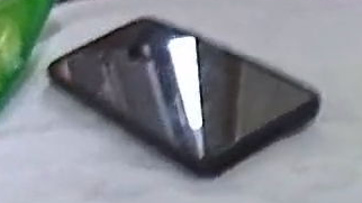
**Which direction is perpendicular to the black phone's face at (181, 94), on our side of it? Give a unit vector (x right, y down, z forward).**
x=-0.15, y=-0.85, z=-0.51

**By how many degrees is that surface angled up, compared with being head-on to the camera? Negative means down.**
59

